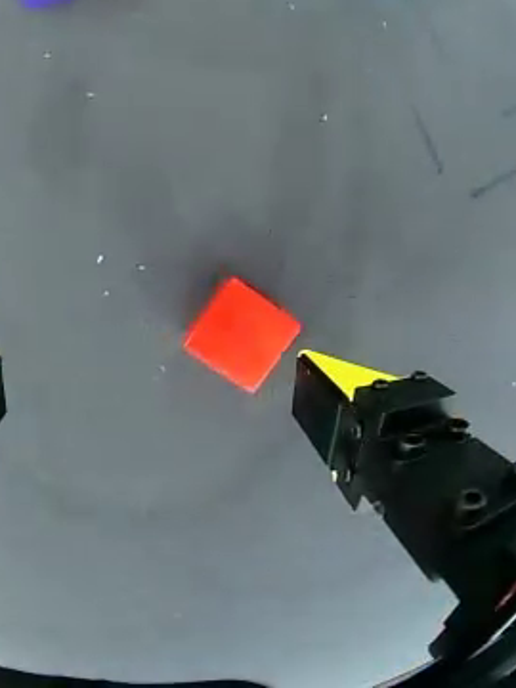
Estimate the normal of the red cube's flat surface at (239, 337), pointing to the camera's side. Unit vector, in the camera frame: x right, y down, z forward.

[0.16, 0.17, -0.97]

